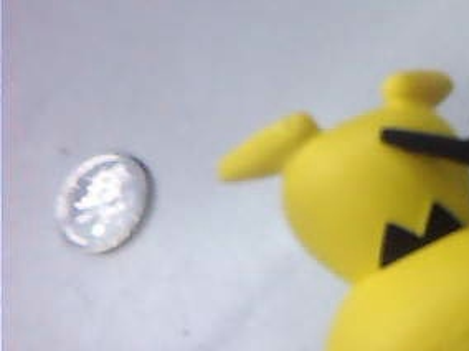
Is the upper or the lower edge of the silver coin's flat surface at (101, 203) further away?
Upper.
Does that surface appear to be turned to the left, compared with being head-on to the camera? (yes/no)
Yes.
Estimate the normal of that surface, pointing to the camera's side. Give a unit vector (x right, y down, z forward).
x=-0.57, y=-0.28, z=-0.77
